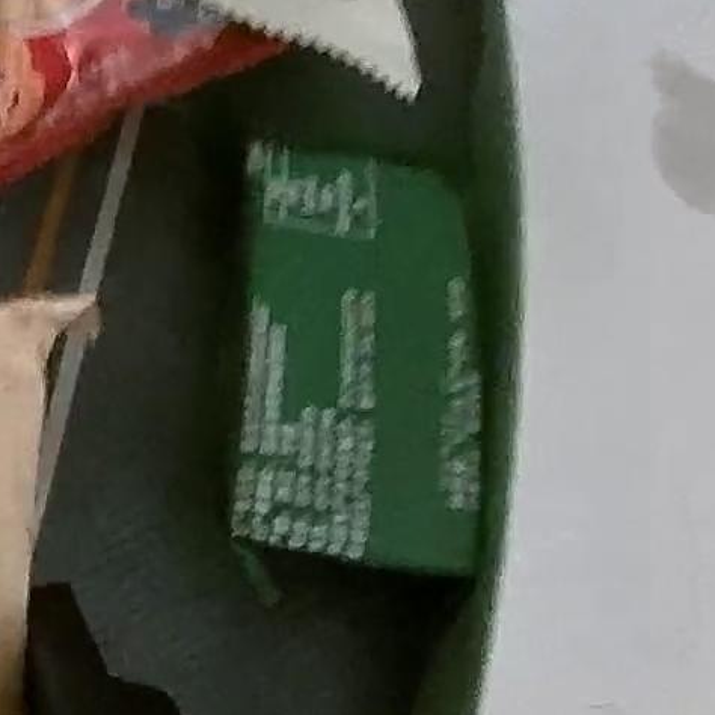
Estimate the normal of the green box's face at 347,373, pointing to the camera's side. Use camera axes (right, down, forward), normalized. (0.34, -0.39, -0.86)
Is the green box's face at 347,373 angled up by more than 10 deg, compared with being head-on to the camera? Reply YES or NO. YES
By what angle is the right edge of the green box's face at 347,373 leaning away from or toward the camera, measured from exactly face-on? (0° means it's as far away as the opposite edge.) 21 deg away from the camera
